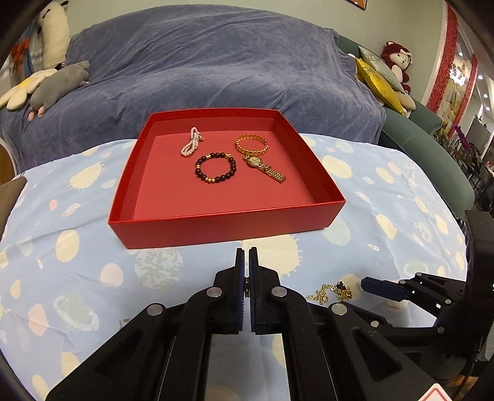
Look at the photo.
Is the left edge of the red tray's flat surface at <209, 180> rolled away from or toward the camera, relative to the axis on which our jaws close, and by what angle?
toward the camera by 6°

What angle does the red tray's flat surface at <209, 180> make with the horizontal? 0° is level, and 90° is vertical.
1°

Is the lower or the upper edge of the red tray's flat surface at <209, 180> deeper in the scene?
the upper edge

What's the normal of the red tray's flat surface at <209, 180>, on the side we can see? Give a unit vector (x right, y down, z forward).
[0.12, -0.65, -0.75]

